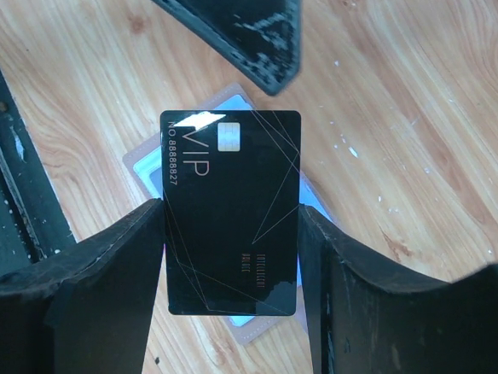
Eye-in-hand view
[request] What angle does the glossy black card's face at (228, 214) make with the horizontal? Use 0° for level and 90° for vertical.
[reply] 19°.
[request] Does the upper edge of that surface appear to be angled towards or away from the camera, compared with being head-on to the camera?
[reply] Towards.
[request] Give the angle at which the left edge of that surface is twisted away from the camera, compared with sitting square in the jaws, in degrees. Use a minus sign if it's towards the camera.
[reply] -1
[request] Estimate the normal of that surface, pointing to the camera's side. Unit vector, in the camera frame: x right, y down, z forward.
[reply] (0.02, 0.22, -0.98)
